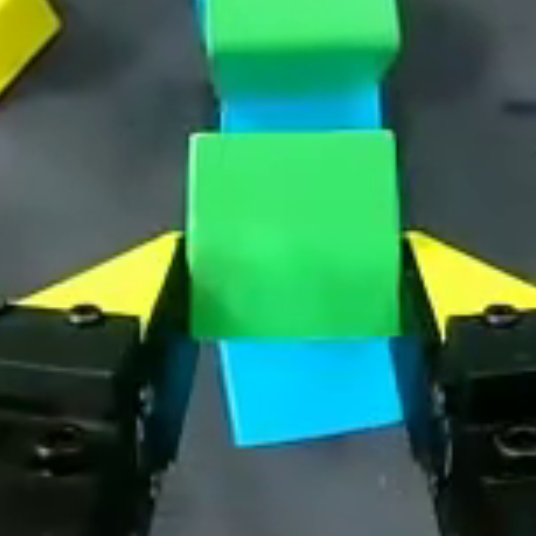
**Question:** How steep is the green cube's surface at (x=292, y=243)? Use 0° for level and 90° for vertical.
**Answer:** 2 deg.

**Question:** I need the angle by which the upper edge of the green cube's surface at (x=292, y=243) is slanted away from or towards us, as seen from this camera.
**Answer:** 6 deg away.

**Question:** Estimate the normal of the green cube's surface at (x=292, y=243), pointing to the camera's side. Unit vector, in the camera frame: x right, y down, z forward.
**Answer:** x=-0.02, y=-0.07, z=-1.00

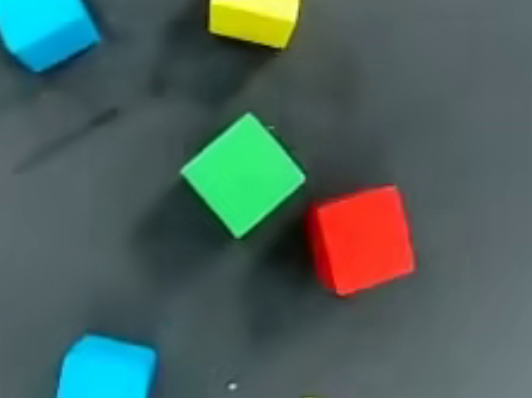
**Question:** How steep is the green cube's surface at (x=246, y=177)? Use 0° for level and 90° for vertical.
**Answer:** 1 deg.

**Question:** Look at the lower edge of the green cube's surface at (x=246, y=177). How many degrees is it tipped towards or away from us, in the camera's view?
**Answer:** 3 deg towards.

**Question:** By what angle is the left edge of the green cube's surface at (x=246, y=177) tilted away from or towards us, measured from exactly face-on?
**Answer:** 5 deg towards.

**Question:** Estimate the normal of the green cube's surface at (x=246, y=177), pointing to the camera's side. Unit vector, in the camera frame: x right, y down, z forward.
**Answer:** x=0.12, y=-0.01, z=-0.99

